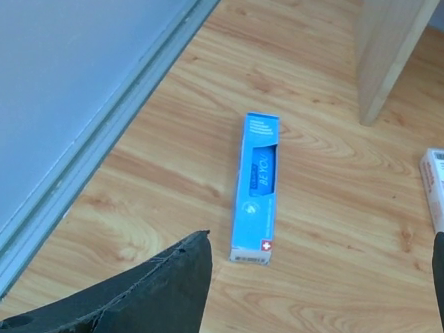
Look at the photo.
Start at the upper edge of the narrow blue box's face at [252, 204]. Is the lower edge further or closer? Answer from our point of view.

closer

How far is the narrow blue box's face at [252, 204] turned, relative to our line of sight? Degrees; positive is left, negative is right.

-7

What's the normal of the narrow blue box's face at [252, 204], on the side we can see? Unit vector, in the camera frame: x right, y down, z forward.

[0.05, -0.59, -0.81]

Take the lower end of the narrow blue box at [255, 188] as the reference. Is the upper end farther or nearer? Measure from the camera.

farther

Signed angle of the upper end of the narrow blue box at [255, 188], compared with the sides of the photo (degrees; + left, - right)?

-3

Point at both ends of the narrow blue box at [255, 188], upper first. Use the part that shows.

[259, 113] and [251, 263]

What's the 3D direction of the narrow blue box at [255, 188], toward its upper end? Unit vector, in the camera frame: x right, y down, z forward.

[0.09, -0.79, 0.61]

